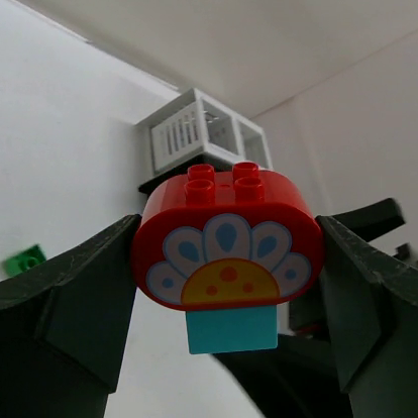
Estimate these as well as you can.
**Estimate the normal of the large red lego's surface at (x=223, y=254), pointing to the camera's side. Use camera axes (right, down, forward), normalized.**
(-0.02, 0.43, -0.90)

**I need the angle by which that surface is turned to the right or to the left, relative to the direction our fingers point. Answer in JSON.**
{"direction": "right", "degrees": 4}

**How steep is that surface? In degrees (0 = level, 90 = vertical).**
69°

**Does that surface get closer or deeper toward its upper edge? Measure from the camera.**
closer

